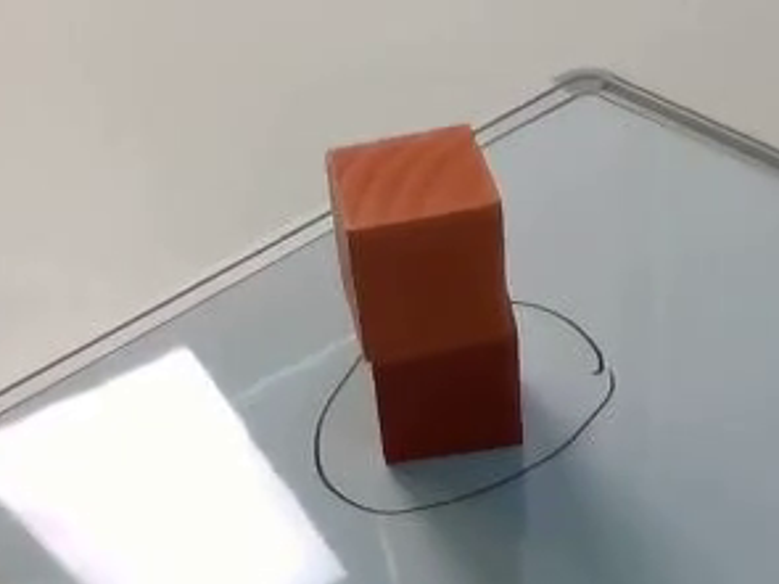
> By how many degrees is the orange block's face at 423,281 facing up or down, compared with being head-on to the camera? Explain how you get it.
Normal (right, down, forward): (0.12, 0.58, -0.81)
Result: Down by 36°.
